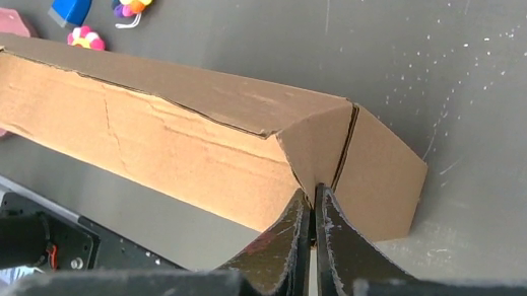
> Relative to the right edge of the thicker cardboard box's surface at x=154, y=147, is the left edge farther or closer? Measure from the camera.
Farther
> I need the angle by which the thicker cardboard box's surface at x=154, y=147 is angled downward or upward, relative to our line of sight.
6 degrees upward
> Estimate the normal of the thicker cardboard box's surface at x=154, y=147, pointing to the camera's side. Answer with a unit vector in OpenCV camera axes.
(-0.55, -0.07, -0.83)
